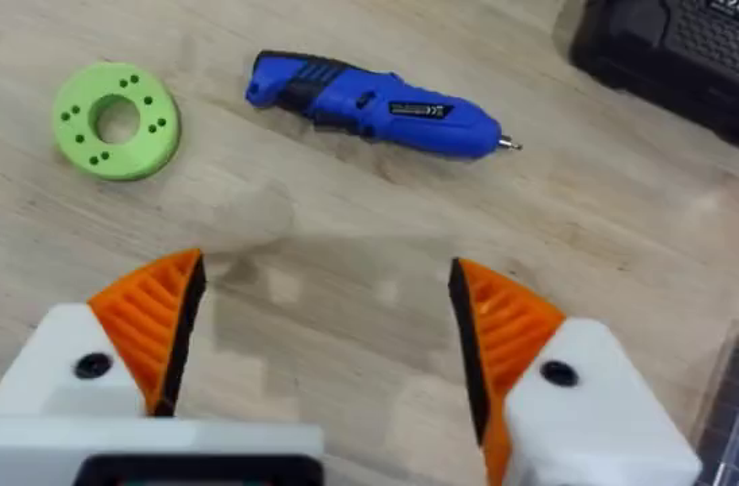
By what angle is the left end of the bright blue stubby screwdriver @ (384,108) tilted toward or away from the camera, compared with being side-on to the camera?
8° toward the camera
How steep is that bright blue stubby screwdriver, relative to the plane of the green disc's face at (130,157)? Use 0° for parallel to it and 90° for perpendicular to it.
3°
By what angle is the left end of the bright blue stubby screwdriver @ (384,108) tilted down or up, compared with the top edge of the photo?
17° up
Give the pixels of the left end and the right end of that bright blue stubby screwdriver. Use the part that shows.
(252,68) and (520,150)
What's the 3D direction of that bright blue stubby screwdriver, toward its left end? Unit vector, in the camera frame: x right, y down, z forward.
(-0.95, -0.27, -0.18)
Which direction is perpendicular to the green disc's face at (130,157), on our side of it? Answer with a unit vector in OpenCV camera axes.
(0.25, -0.04, -0.97)
